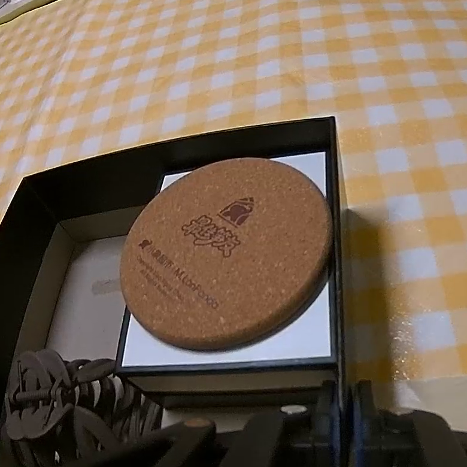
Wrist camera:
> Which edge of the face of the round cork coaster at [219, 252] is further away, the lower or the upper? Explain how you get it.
Normal (right, down, forward): (-0.31, -0.59, -0.74)
Result: upper
